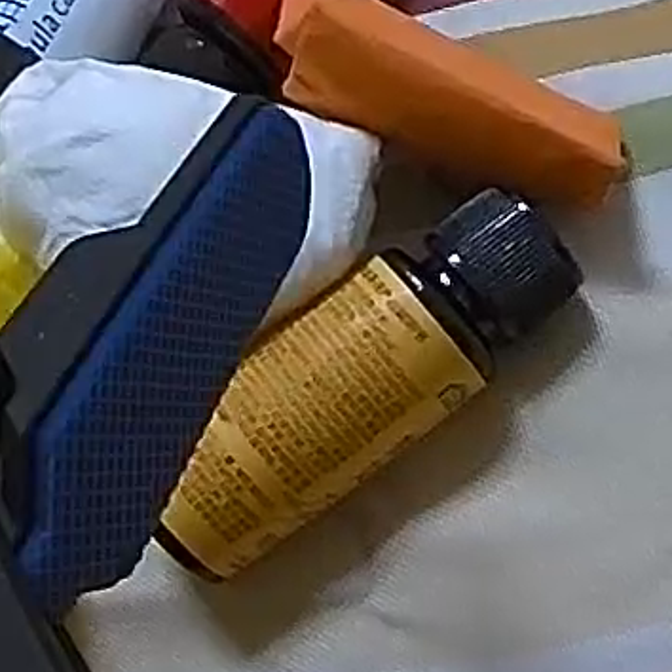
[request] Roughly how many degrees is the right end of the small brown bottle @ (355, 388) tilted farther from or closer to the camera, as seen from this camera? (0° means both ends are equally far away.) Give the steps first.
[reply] Ends: right (543, 217); left (166, 552)
Axis, left to right (right, down, forward): [0.74, -0.67, 0.03]
Result: Farther from the camera by 1 degree
